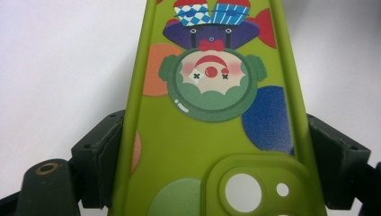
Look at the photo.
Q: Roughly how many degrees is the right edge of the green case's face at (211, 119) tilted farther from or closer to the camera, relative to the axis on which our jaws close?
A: 2° closer
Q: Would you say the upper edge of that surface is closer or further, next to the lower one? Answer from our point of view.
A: Further
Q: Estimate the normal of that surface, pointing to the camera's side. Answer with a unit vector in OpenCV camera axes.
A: x=-0.04, y=-0.37, z=-0.93
